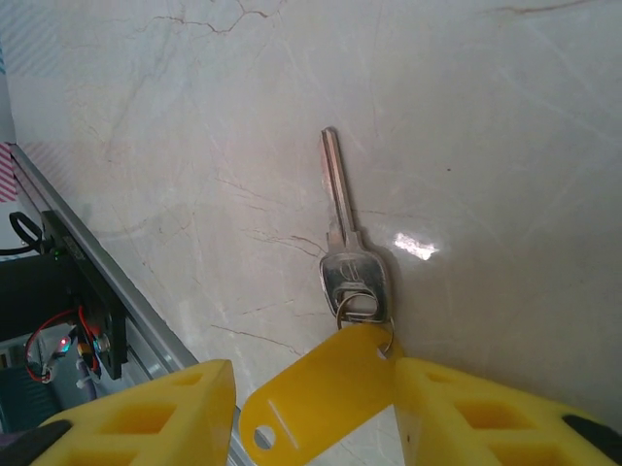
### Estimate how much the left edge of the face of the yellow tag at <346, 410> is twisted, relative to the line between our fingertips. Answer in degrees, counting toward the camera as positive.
2

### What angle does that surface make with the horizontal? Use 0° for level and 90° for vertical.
55 degrees.

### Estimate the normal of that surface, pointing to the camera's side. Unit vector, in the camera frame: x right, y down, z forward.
[0.02, -0.34, -0.94]

